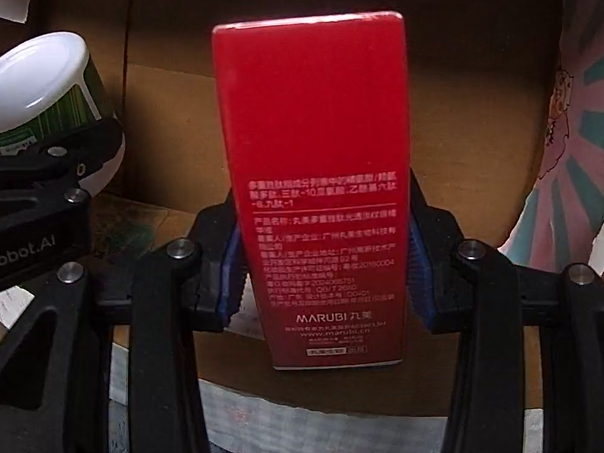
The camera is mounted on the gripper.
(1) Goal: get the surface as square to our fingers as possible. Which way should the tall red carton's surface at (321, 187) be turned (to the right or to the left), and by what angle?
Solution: 0°
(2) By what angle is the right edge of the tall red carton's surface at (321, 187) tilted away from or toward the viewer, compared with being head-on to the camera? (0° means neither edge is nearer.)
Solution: 0°
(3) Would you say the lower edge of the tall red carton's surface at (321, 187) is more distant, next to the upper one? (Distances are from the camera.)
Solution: yes
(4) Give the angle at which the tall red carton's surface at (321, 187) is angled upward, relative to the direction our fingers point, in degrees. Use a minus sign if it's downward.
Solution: 7
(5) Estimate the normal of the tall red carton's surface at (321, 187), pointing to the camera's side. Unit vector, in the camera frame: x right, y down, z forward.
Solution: [-0.05, 0.50, -0.87]
